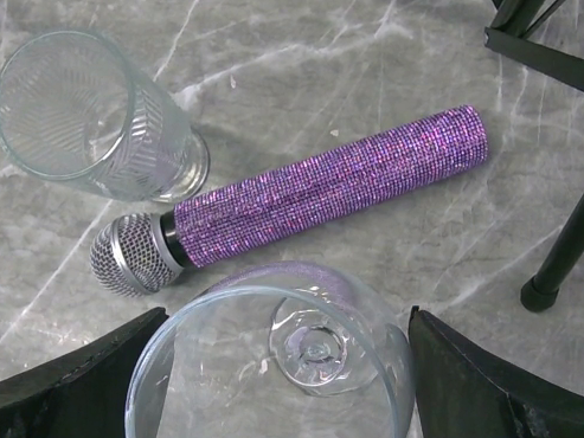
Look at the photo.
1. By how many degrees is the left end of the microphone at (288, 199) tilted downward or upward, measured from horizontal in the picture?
20° down.
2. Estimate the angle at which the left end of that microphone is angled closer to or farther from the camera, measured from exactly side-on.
3° farther.
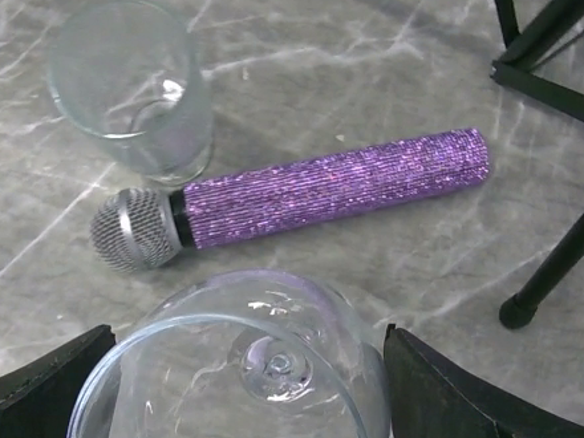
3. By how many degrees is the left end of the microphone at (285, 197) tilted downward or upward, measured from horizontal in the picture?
12° down.
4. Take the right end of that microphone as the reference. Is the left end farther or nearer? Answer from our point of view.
Nearer.
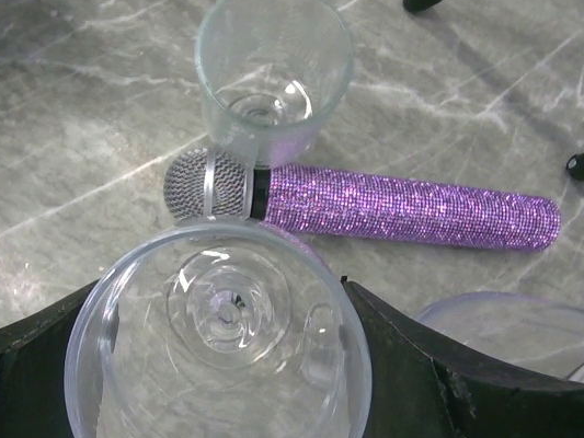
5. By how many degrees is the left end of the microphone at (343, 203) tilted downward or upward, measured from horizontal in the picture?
7° up.
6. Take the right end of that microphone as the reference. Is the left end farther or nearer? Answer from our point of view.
Nearer.
